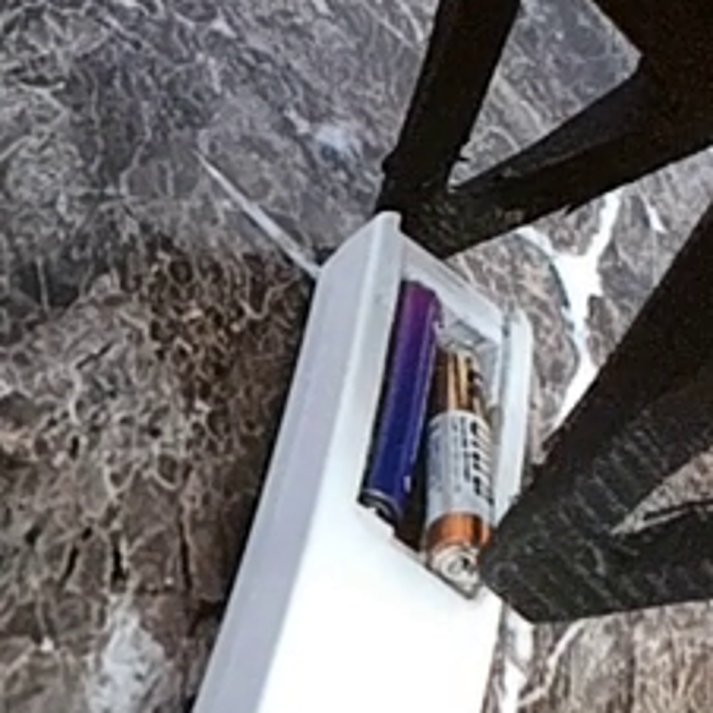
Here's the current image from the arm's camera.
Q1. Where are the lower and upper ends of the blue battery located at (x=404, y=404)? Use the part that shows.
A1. (x=380, y=522) and (x=422, y=285)

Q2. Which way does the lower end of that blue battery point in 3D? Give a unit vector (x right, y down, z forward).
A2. x=-0.17, y=0.71, z=-0.68

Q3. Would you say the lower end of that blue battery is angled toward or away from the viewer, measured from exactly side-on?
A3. Toward the viewer

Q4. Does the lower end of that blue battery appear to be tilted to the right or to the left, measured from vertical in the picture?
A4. To the left

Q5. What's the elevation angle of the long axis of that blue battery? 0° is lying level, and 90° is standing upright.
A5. 1°

